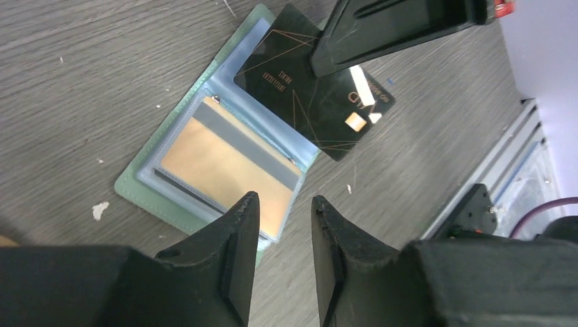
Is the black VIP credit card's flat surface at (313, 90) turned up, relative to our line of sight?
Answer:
No
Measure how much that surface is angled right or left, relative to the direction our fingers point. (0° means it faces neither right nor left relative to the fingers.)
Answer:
Right by 2 degrees
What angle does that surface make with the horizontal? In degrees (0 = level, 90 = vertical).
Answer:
37 degrees
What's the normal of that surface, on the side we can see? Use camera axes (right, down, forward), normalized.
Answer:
[0.04, 0.38, -0.92]
